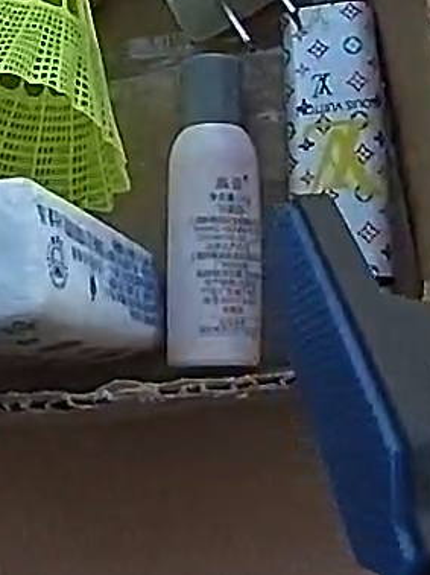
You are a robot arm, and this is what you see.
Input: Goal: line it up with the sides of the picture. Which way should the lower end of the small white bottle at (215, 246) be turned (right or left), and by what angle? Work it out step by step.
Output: Ends: lower (213, 371); upper (215, 120)
Result: 0°
